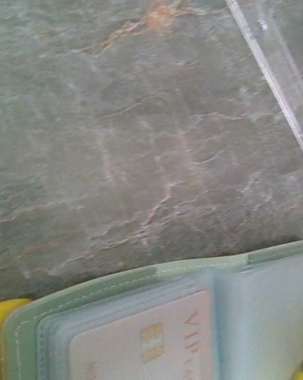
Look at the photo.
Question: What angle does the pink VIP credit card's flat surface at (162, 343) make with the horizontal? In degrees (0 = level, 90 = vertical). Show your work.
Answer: Normal (right, down, forward): x=0.53, y=-0.03, z=-0.85
Up: x=0.41, y=-0.05, z=-0.91
Result: 8°

